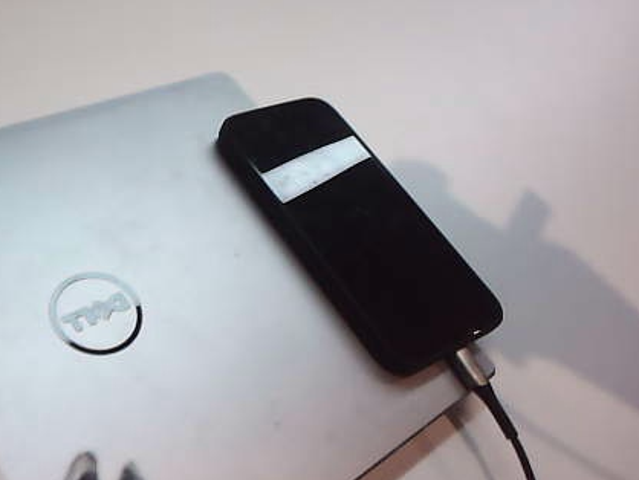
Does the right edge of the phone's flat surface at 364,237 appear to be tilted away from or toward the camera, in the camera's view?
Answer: Away
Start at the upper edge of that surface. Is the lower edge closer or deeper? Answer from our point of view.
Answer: Closer
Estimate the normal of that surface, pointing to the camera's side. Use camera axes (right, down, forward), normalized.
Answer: [0.43, -0.57, -0.70]
